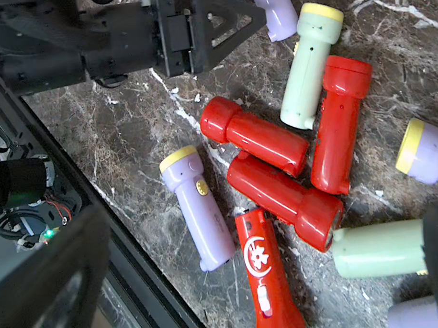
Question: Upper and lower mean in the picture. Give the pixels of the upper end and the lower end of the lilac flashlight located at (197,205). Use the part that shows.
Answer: (174,152) and (223,264)

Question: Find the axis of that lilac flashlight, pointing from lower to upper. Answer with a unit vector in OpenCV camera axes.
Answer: x=-0.48, y=-0.87, z=0.07

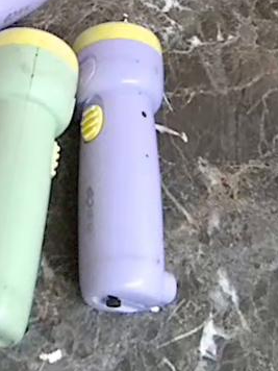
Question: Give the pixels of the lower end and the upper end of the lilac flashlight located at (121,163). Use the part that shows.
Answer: (118,312) and (123,22)

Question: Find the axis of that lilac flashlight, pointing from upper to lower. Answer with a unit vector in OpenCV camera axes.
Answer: x=-0.02, y=0.93, z=-0.38

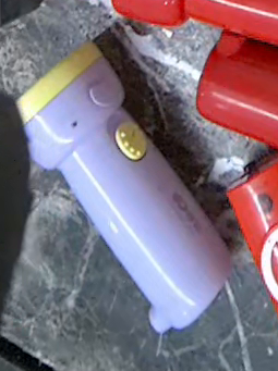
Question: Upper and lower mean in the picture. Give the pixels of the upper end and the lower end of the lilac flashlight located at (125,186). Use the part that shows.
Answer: (46,73) and (208,306)

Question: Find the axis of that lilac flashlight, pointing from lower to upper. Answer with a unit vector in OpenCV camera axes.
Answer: x=-0.64, y=-0.75, z=-0.18

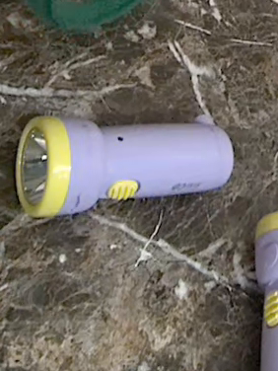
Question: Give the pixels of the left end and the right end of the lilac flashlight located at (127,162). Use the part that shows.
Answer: (16,172) and (233,151)

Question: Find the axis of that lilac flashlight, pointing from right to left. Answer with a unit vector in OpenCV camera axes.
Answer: x=-0.82, y=0.08, z=-0.56

